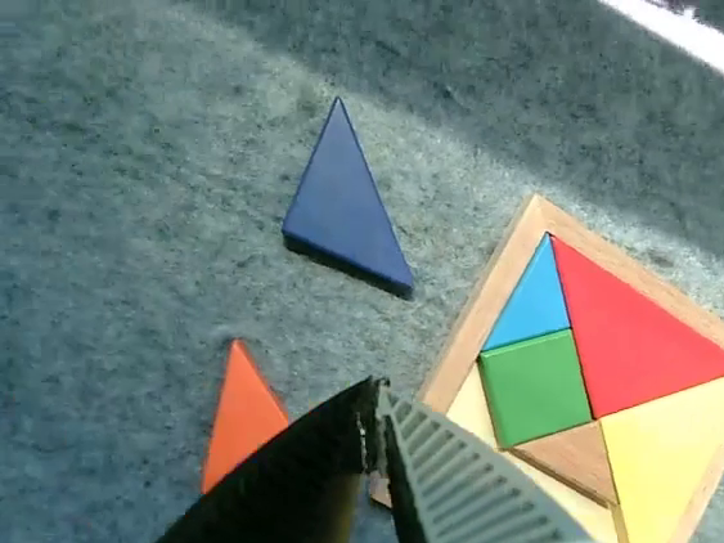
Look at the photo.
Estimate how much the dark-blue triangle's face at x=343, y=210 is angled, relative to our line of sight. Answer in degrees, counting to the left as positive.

-7

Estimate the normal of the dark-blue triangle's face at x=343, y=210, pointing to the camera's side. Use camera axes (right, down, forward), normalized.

[0.15, -0.01, -0.99]

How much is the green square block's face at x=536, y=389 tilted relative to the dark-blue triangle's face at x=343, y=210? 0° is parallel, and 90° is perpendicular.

2 degrees

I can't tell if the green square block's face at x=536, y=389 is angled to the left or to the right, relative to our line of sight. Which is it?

Right

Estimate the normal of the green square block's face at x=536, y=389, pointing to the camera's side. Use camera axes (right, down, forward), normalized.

[0.12, 0.00, -0.99]

